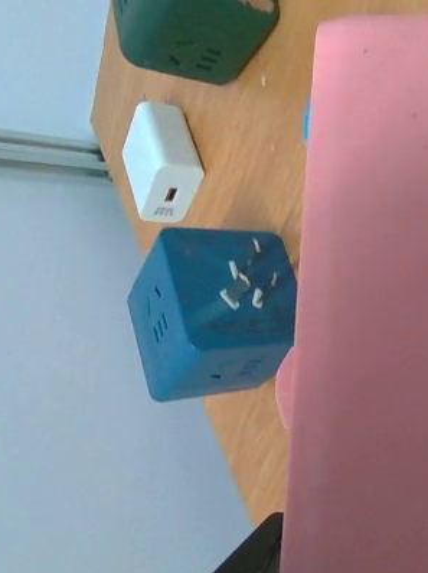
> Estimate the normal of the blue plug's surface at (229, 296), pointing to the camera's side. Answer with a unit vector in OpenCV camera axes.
[0.31, -0.48, -0.82]
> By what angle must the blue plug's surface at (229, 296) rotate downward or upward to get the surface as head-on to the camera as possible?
Turn it 29° downward.
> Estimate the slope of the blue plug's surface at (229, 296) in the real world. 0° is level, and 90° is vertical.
88°.
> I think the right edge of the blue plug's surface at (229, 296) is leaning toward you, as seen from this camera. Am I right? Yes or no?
No.
